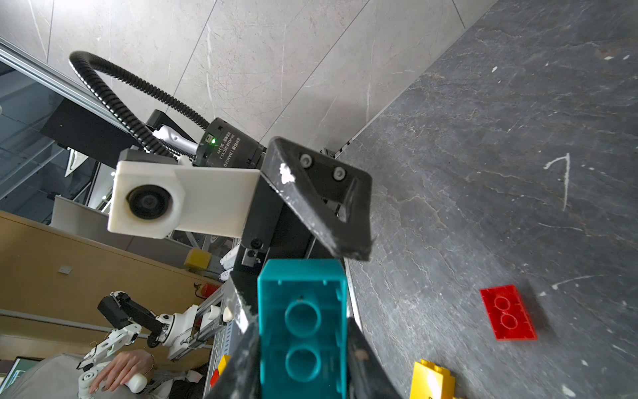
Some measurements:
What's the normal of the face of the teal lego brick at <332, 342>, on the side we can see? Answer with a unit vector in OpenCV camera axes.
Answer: (0.05, -0.15, -0.99)
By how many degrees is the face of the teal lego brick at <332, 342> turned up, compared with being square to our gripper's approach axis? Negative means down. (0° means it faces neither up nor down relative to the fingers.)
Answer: 35
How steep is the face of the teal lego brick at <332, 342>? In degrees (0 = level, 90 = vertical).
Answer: 56°
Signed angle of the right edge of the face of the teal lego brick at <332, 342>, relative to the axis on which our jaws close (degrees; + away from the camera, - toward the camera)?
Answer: 0
